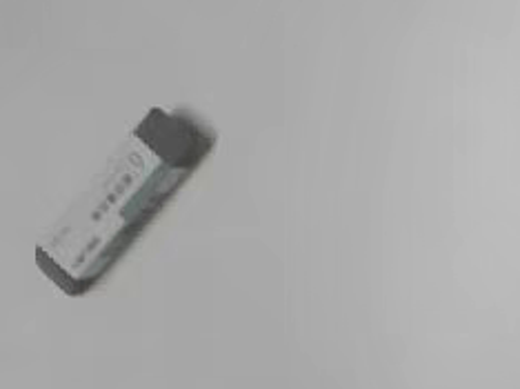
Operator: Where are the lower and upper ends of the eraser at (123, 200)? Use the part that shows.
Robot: (53, 285) and (190, 120)
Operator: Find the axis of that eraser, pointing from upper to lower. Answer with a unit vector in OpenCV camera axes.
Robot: [-0.58, 0.74, 0.34]
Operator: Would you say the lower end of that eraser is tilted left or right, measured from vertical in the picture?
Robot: Left.
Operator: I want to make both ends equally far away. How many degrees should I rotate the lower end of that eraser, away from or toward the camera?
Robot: Turn it 24 degrees toward the camera.
